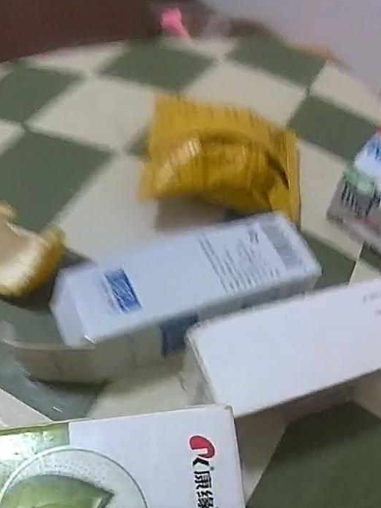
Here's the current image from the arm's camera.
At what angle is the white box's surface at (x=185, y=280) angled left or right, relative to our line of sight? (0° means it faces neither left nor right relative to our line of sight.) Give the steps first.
Normal (right, down, forward): [0.08, -0.59, -0.80]
Result: 5 degrees right
